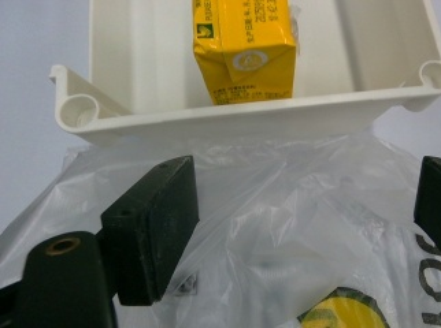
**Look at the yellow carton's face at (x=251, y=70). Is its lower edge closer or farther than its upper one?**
Farther.

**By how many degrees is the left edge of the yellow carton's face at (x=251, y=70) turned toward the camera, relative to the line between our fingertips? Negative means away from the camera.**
7

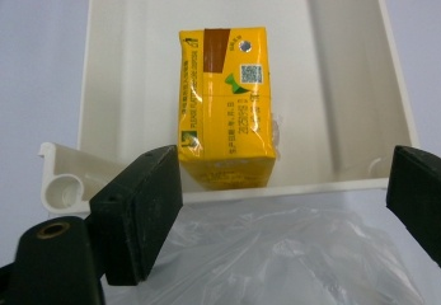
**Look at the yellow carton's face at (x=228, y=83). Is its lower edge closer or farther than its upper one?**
Closer.

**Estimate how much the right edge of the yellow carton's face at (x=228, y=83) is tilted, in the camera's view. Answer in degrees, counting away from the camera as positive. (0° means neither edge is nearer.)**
-4

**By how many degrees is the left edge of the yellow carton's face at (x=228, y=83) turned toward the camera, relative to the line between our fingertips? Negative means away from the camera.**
3

